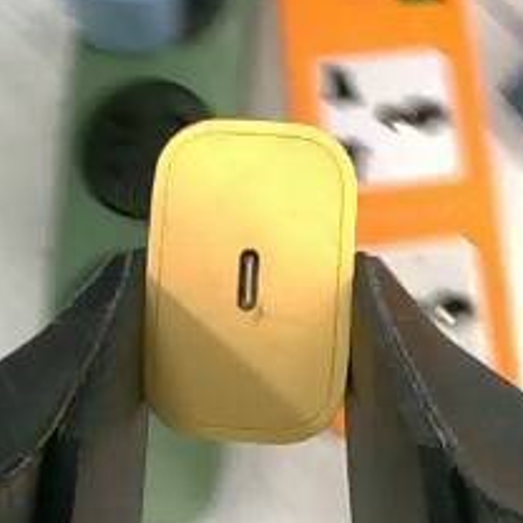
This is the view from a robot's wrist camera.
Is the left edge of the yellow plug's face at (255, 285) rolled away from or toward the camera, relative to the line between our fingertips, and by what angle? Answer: away by 8 degrees
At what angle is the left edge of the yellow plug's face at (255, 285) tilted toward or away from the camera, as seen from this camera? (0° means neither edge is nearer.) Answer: away by 8 degrees
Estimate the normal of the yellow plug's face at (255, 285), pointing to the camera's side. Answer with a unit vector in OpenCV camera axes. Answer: x=-0.13, y=-0.02, z=-0.99
